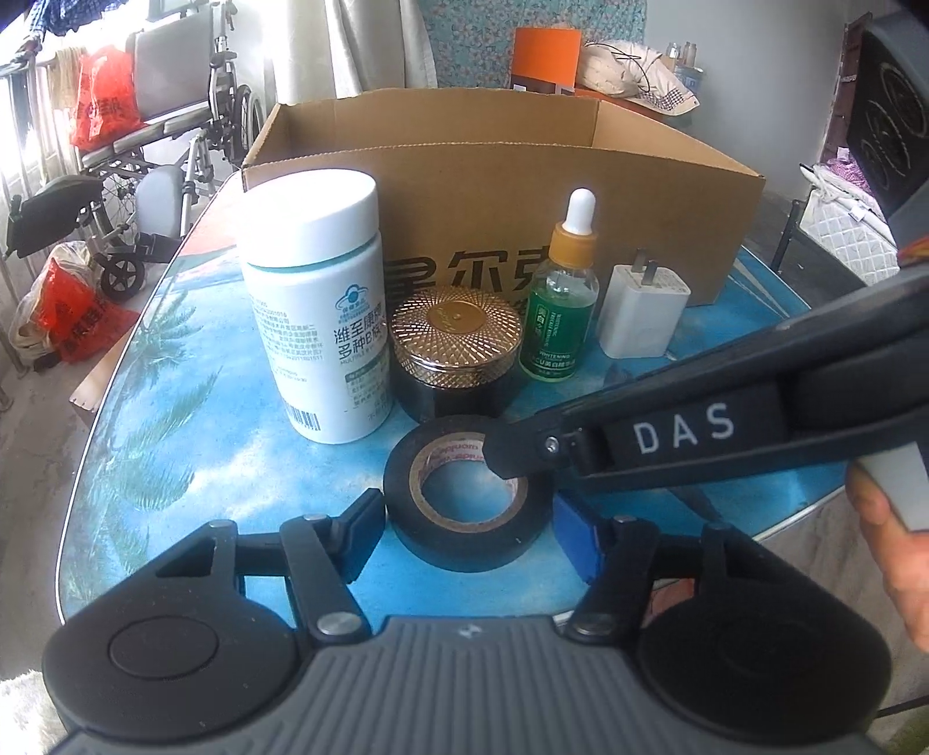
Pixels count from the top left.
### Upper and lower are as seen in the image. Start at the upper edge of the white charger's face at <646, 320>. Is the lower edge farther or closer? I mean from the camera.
farther

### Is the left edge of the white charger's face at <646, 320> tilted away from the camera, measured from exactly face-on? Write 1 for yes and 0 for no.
0

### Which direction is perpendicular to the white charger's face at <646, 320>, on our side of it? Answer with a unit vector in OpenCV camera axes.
[0.13, 0.70, -0.70]

